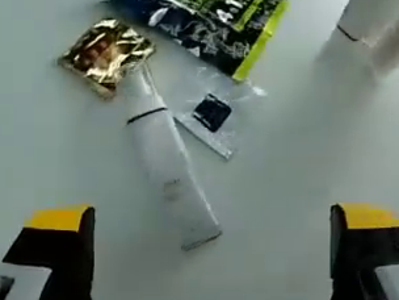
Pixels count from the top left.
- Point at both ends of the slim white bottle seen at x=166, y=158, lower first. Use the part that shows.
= x=206, y=243 and x=132, y=71
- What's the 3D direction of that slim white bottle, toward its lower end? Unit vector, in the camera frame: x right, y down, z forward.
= [0.42, 0.87, -0.26]
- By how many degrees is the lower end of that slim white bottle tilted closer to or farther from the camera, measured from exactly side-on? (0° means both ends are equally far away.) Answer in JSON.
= {"direction": "closer", "degrees": 18}
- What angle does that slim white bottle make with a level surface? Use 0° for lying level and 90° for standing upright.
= 2°
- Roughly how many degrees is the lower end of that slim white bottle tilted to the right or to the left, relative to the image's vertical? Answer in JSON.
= {"direction": "right", "degrees": 23}
